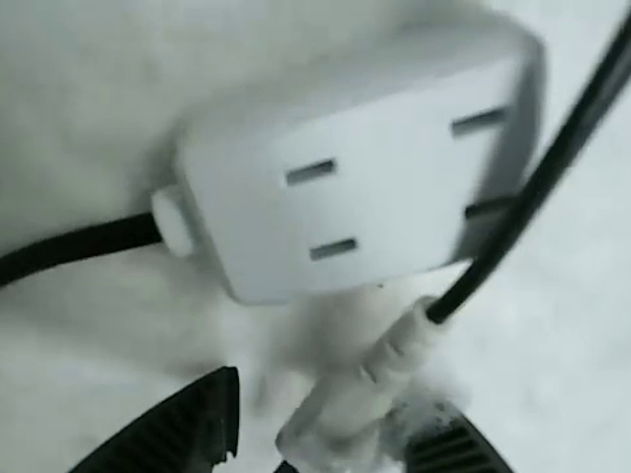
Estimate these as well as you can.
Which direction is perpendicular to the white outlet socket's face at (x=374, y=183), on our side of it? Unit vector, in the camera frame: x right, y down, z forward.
x=0.01, y=0.47, z=-0.88
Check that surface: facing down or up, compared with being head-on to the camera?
Down.
